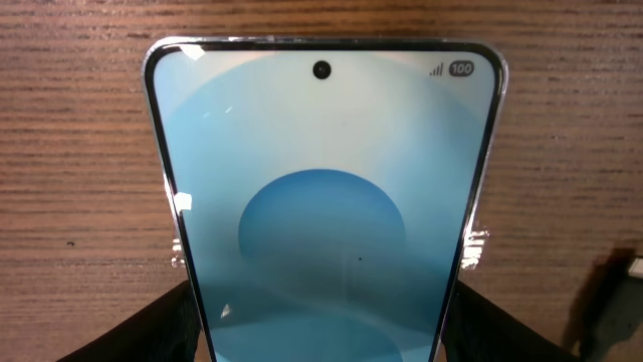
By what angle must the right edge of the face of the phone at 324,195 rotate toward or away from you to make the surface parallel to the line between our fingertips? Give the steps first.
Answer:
Normal (right, down, forward): [0.01, 0.40, -0.92]
Line between the fingertips: [1.00, 0.01, 0.00]
Result: Turn it toward me by 1°
